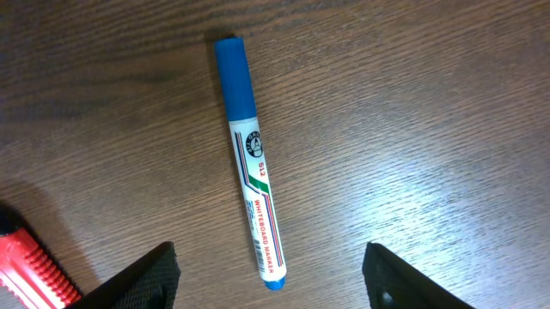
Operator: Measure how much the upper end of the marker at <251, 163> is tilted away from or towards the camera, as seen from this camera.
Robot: Towards by 17°.
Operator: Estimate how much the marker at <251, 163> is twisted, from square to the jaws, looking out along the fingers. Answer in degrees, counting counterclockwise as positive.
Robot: 11
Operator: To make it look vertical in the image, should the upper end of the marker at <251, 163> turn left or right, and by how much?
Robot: Turn it right by 12°.
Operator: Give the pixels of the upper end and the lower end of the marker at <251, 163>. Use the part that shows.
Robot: <226, 38> and <277, 289>
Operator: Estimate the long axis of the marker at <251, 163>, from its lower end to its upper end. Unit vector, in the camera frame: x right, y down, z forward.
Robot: x=-0.18, y=-0.96, z=-0.22
